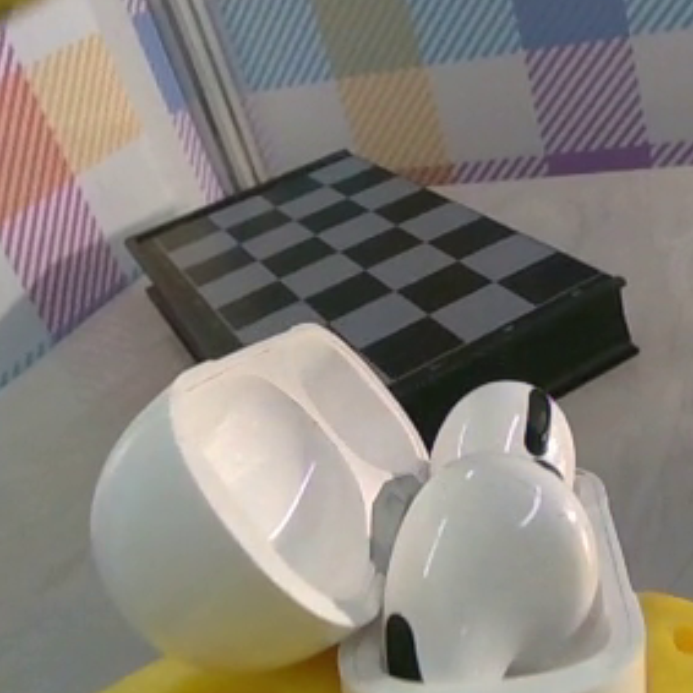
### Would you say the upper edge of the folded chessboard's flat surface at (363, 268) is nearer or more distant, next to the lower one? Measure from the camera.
more distant

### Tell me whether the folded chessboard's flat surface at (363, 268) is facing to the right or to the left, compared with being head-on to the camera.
left

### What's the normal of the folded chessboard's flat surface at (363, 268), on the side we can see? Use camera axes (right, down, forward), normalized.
x=-0.30, y=-0.83, z=-0.46

